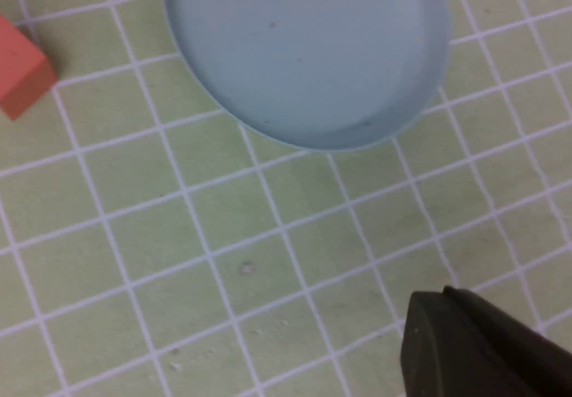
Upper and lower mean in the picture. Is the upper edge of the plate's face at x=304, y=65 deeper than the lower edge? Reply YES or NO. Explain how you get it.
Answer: Normal (right, down, forward): (0.27, -0.21, -0.94)
Result: YES
